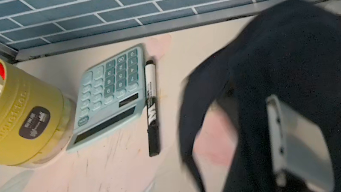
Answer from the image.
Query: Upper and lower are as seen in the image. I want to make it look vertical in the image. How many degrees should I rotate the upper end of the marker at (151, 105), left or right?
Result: Turn it 3° right
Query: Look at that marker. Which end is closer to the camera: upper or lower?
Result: Lower
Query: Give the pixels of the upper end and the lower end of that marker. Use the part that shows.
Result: (149, 59) and (154, 156)
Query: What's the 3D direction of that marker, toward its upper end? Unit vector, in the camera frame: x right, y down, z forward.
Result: [-0.14, -0.95, 0.29]
